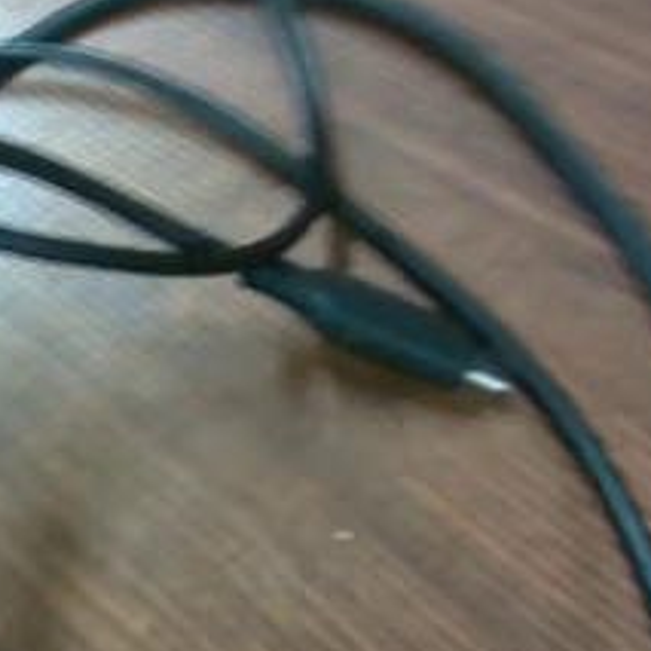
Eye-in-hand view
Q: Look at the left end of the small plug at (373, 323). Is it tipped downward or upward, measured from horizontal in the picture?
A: Up
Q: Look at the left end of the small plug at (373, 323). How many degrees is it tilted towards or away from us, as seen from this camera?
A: Away by 1°
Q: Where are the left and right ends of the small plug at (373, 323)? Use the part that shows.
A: (249, 265) and (510, 387)
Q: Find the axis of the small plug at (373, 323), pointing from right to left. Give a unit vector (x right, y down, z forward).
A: x=-0.88, y=-0.48, z=0.05
